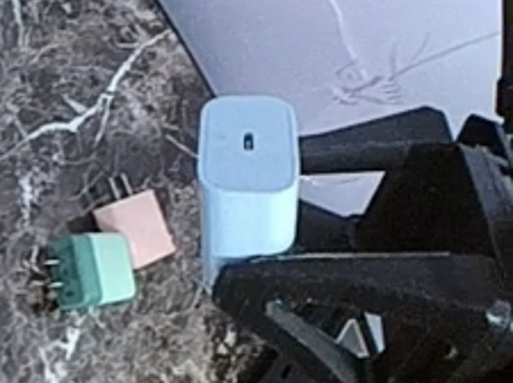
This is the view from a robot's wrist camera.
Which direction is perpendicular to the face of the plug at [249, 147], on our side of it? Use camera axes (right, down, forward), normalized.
[0.05, -0.75, -0.66]
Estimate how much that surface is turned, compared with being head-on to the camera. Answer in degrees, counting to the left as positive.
-3
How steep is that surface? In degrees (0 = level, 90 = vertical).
53 deg.
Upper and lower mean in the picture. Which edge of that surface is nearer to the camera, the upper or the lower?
Lower.
